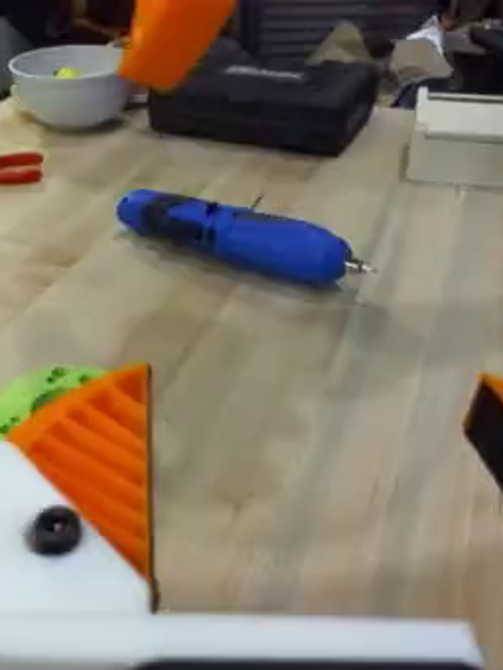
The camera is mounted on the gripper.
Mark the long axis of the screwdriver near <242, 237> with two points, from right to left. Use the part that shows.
<371, 270> and <117, 205>
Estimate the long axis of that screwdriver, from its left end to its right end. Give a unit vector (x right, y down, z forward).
x=0.86, y=0.30, z=-0.41
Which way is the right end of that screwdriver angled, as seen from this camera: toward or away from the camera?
toward the camera
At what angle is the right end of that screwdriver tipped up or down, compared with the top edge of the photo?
14 degrees down
